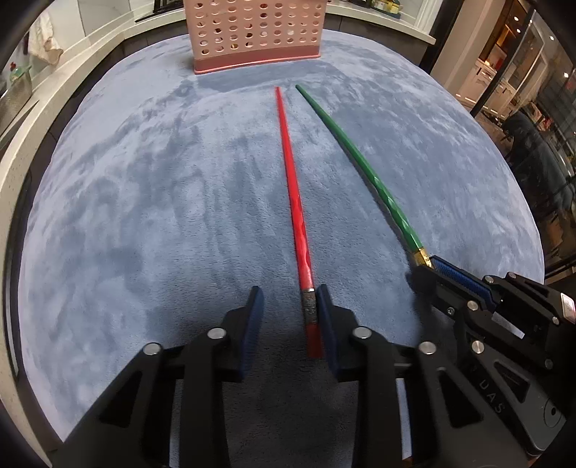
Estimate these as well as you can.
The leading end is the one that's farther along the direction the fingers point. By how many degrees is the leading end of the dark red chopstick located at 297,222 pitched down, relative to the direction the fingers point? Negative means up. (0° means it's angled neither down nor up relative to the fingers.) -52
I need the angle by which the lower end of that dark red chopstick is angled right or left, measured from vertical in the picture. right by 8 deg
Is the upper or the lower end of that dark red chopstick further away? upper
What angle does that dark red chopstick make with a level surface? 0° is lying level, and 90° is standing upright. 0 deg
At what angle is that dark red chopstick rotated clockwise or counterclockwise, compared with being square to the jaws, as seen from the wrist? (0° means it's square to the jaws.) counterclockwise by 8 deg
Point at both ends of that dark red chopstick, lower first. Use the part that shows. 315,358 and 277,86
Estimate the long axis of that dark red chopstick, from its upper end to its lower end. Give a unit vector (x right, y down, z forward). x=0.11, y=0.92, z=-0.37
